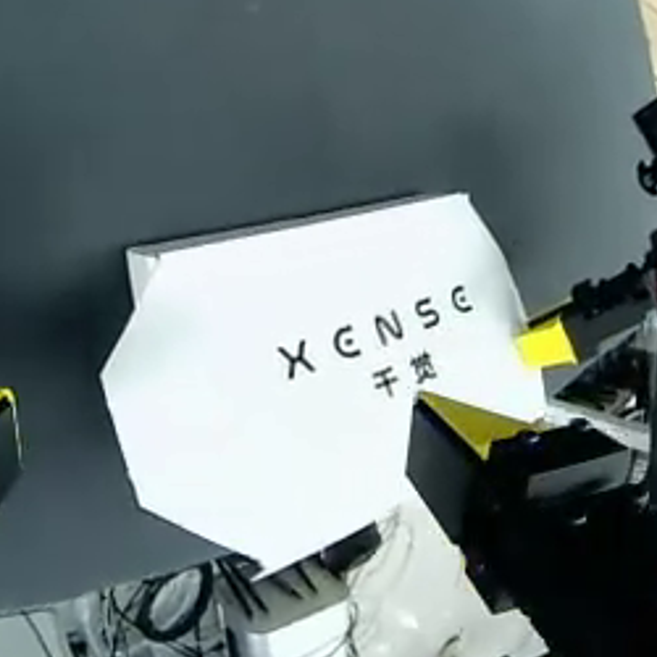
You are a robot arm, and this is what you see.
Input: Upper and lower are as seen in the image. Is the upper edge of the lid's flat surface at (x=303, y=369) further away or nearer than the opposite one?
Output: further away
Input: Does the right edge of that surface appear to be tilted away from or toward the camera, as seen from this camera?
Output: away from the camera
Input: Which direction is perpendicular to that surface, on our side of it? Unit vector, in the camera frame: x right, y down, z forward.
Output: x=0.49, y=-0.20, z=-0.85
